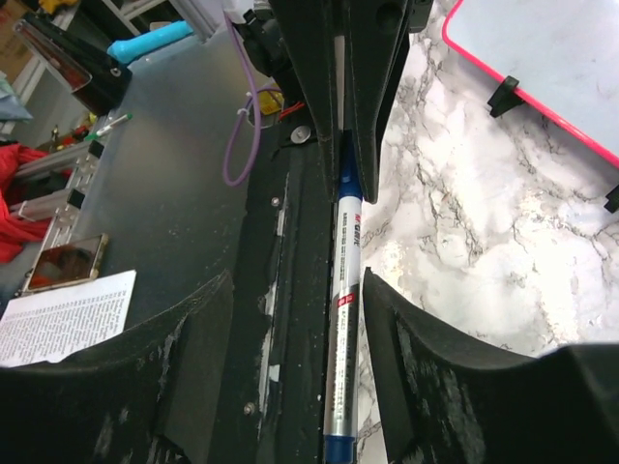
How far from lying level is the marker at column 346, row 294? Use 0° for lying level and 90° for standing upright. 2 deg.
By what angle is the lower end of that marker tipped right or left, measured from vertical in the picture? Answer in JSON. {"direction": "left", "degrees": 2}
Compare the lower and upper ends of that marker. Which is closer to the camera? Lower.
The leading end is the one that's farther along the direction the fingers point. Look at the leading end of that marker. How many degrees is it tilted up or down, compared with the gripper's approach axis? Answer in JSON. {"direction": "up", "degrees": 11}
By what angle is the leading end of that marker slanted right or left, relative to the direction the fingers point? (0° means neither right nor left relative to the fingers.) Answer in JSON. {"direction": "right", "degrees": 5}
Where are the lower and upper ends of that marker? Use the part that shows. column 339, row 463 and column 352, row 143
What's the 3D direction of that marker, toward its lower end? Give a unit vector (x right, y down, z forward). x=-0.08, y=0.87, z=-0.48
